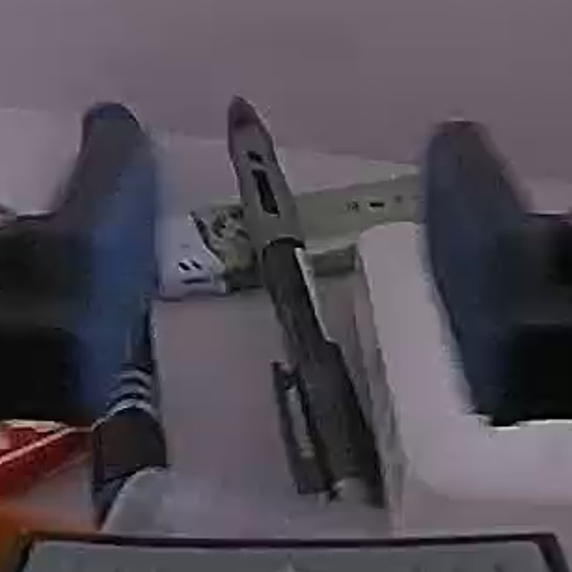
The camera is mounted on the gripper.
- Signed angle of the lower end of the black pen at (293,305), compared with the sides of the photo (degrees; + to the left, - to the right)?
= -16
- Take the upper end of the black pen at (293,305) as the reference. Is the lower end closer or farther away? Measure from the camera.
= closer
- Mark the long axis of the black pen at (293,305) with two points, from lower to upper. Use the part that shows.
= (351,509) and (236,98)
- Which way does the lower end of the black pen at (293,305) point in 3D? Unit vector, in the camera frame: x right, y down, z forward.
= (0.20, 0.75, -0.63)
